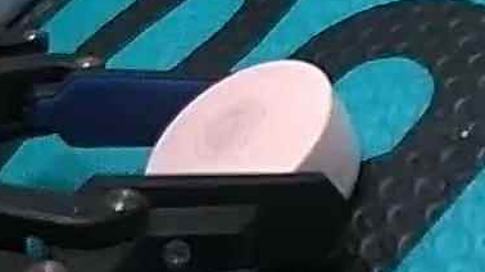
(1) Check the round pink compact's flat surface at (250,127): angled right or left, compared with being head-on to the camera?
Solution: left
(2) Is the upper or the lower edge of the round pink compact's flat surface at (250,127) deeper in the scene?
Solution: the upper edge
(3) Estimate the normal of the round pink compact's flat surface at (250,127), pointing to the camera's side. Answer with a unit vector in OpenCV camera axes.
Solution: [-0.49, -0.65, -0.57]
